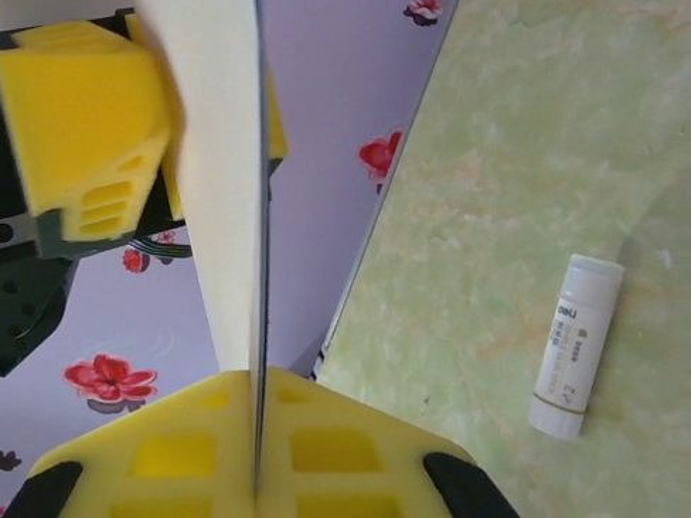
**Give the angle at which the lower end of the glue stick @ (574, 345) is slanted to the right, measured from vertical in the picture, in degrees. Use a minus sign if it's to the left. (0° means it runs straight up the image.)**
-14

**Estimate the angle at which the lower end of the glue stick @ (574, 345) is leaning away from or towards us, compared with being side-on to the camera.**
7 degrees away

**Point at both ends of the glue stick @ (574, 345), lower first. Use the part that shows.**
(552, 435) and (595, 258)

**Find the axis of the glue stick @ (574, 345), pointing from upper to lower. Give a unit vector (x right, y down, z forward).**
[-0.24, 0.97, 0.09]

